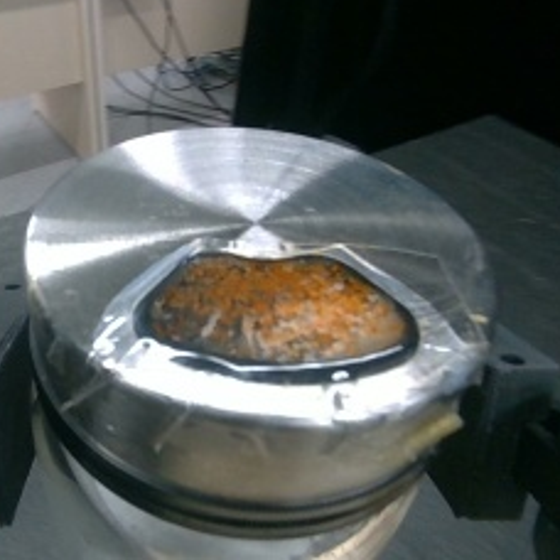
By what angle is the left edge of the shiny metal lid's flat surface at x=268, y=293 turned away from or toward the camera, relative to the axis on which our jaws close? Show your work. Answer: Normal (right, down, forward): [0.17, -0.71, -0.69]
Line between the fingertips: [0.98, 0.00, 0.20]
Result: 2° toward
